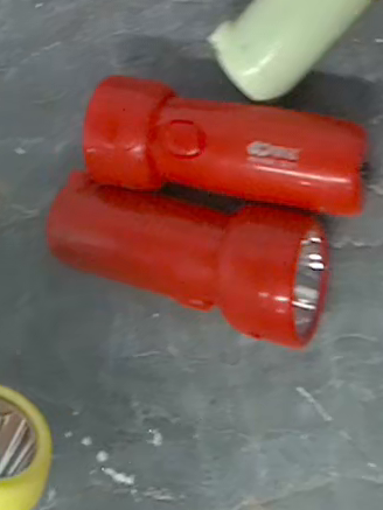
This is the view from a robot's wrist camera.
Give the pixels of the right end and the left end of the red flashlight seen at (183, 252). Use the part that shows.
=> (325, 293) and (48, 213)
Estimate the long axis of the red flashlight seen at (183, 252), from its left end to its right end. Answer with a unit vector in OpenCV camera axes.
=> (0.86, 0.21, -0.47)
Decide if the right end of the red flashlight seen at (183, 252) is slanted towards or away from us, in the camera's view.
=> towards
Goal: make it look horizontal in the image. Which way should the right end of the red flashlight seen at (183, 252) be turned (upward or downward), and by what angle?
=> turn it up by 16°
